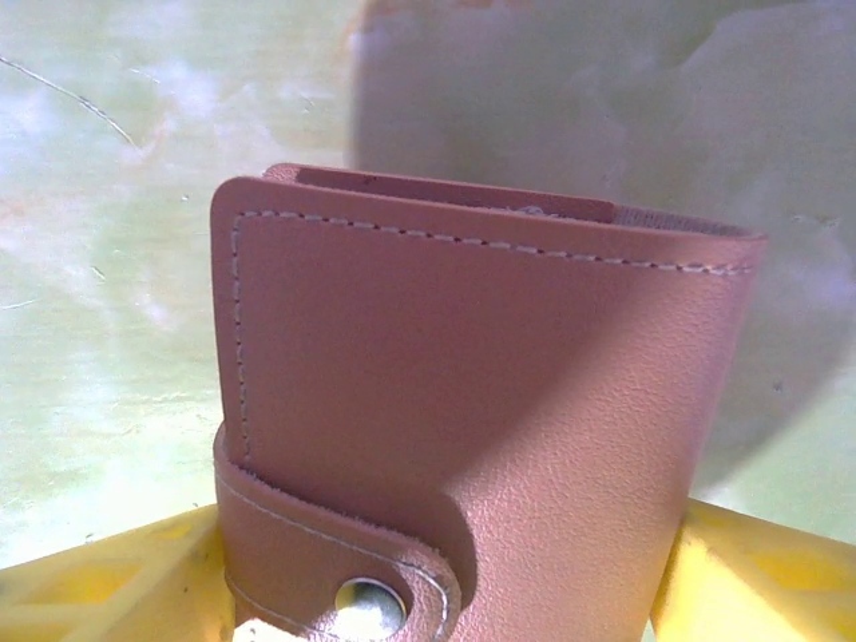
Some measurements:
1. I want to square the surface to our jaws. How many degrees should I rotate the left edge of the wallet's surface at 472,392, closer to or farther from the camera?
turn it 11 degrees closer to the camera
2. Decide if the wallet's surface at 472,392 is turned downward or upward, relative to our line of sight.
downward
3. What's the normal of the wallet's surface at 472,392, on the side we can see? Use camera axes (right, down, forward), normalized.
x=-0.19, y=0.29, z=-0.94
